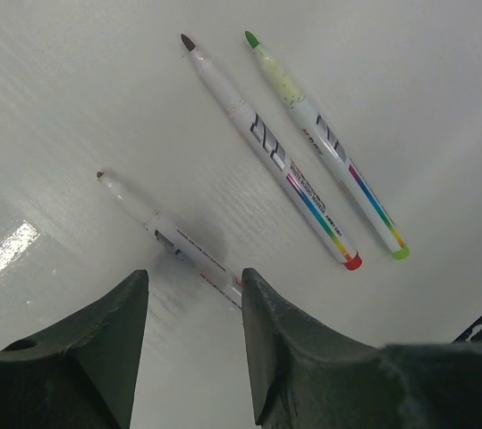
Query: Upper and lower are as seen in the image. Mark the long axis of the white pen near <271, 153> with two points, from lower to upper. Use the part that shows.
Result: <357, 268> and <181, 35>
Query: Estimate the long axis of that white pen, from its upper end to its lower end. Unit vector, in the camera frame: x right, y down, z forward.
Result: (0.61, 0.72, 0.33)
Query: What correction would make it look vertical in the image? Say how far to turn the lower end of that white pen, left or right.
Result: turn it 37 degrees left
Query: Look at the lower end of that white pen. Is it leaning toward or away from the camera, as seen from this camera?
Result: away from the camera
